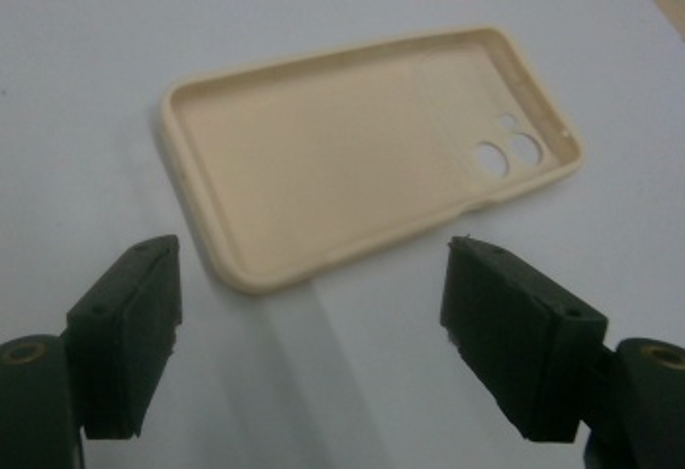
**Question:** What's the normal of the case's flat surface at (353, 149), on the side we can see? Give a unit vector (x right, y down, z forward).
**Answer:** (0.37, -0.33, -0.87)

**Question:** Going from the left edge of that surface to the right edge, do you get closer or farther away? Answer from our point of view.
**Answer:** farther away

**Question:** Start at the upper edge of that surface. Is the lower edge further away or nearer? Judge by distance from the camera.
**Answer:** nearer

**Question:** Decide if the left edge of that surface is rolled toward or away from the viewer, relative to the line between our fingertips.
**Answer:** toward the viewer

